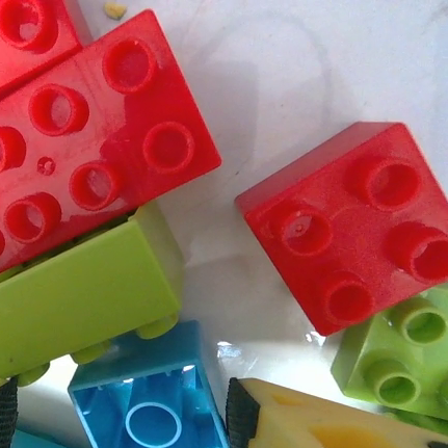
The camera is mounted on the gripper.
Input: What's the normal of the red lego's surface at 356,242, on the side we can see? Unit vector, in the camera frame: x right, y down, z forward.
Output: (0.04, 0.23, -0.97)
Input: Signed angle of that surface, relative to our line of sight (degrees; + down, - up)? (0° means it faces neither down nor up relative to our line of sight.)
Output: 17
